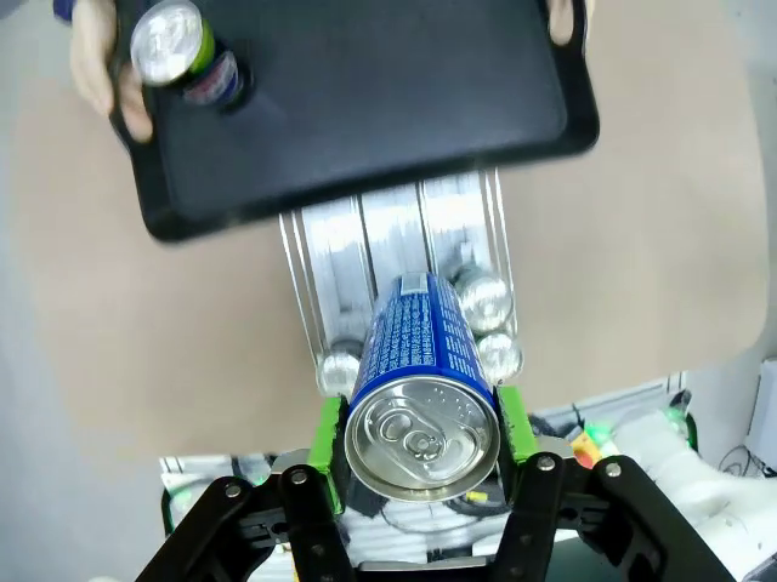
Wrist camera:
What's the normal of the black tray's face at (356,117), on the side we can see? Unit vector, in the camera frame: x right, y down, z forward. (-0.03, 0.25, -0.97)
